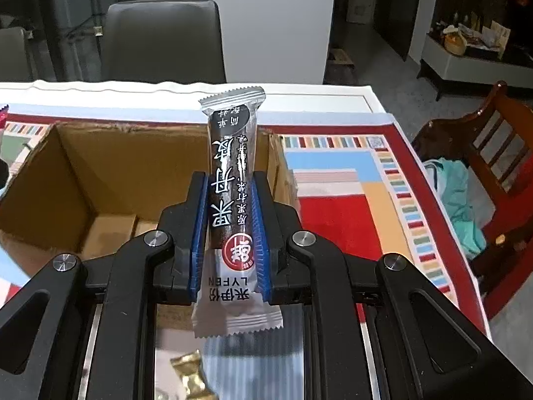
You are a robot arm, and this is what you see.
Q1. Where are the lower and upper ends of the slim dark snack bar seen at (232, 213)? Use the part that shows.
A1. (230, 337) and (233, 86)

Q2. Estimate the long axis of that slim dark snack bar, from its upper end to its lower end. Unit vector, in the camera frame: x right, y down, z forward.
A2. x=0.04, y=0.95, z=-0.30

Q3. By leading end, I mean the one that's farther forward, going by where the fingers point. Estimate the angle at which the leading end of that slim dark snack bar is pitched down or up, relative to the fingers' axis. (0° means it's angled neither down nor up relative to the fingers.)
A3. 38 degrees up

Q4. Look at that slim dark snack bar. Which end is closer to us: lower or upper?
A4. lower

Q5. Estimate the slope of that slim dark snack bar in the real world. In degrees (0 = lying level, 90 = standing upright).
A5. 21 degrees

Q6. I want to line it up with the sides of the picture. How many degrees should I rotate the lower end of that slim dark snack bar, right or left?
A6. turn it 1 degree right

